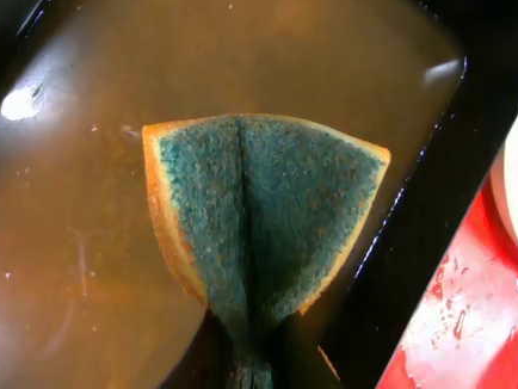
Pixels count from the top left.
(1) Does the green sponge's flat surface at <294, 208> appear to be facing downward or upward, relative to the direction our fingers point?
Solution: Up
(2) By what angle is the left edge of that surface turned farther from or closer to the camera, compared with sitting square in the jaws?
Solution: Farther by 1 degree
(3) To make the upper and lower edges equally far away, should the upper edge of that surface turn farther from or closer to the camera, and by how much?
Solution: Turn it closer to the camera by 6 degrees
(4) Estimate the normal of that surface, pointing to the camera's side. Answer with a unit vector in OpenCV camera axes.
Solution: x=-0.01, y=-0.15, z=-0.99
